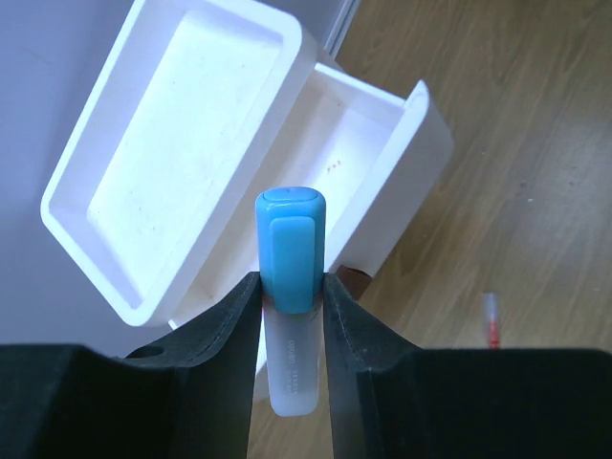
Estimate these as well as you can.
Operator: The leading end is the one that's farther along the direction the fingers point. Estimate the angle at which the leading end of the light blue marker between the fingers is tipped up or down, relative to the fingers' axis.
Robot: Up by 73 deg
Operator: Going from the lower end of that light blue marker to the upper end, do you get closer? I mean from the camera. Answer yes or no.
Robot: Yes
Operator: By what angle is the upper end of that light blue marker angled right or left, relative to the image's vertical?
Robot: Left by 1 deg
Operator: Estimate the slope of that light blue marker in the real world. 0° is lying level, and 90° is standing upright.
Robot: 36 deg
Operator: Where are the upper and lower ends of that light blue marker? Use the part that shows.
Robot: (291,187) and (294,415)
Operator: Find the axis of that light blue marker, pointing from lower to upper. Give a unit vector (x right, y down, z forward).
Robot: (0.01, -0.84, -0.54)
